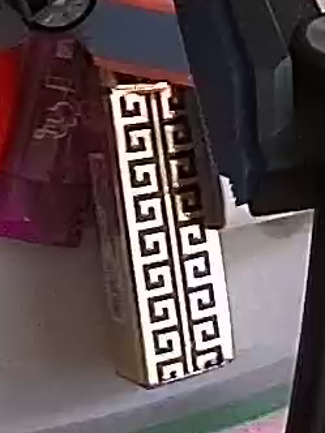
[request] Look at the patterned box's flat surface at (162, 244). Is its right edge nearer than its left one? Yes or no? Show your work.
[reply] Normal (right, down, forward): (0.40, 0.05, -0.91)
Result: no
